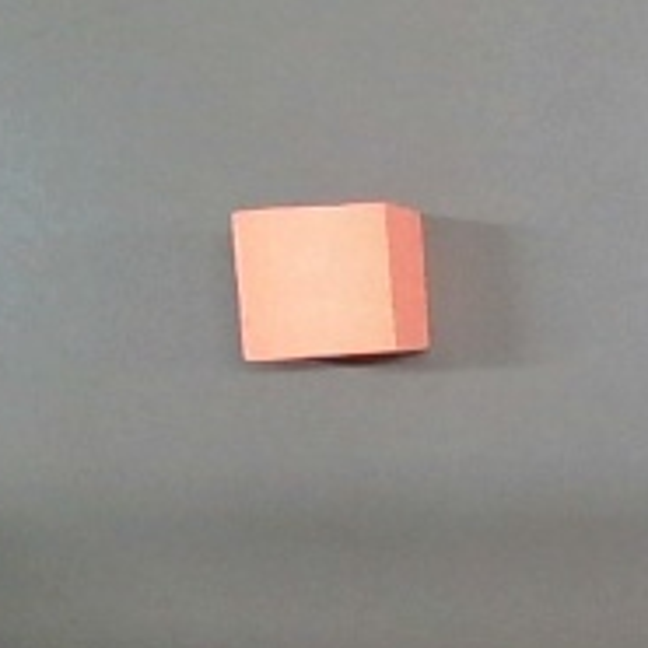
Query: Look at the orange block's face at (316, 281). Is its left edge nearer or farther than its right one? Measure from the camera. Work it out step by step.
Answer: Normal (right, down, forward): x=-0.32, y=-0.01, z=-0.95
Result: Farther.
